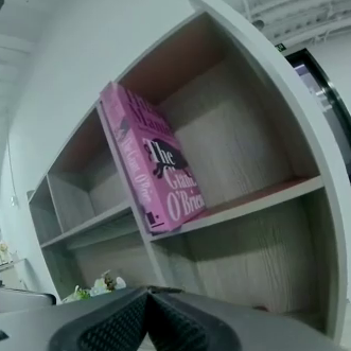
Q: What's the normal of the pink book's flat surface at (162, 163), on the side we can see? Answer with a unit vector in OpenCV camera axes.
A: (0.82, -0.42, -0.38)
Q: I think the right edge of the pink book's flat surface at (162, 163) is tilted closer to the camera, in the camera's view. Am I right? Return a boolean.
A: False
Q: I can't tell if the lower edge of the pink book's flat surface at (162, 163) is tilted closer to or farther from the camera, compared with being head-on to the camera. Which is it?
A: Closer
